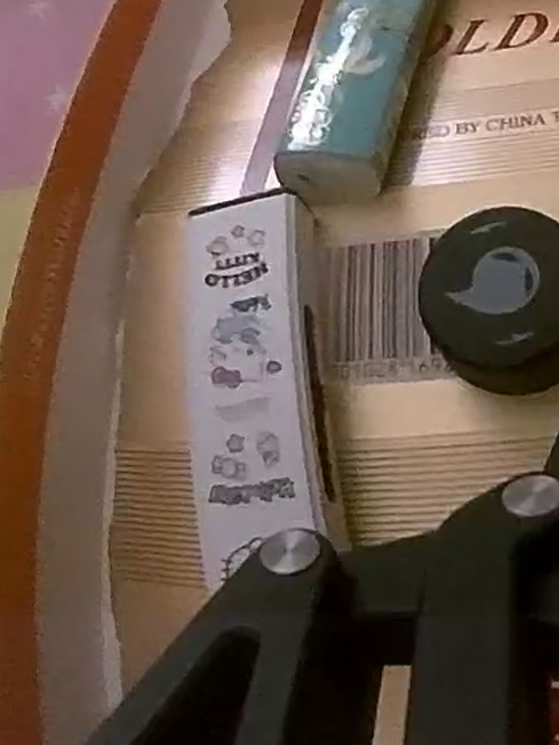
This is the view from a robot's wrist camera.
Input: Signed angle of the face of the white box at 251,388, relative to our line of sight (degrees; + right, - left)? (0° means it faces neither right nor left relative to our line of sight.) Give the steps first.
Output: Normal (right, down, forward): [-0.45, -0.29, -0.85]
Result: -30
